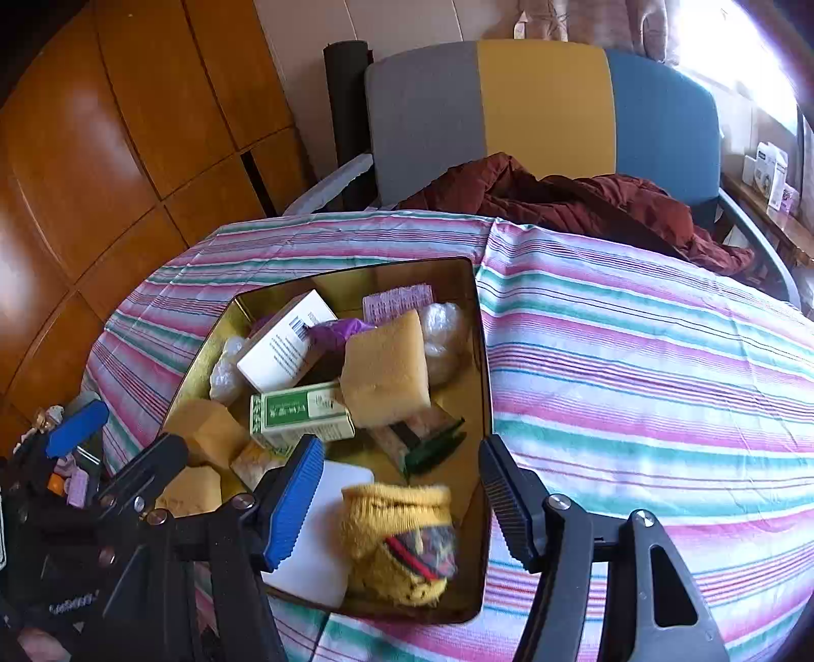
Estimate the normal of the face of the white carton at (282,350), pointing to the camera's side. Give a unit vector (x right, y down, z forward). (0.63, -0.04, -0.77)
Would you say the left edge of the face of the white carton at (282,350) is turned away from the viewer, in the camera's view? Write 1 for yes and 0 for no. 0
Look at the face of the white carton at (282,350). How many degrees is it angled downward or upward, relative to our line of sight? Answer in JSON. {"direction": "none", "degrees": 0}
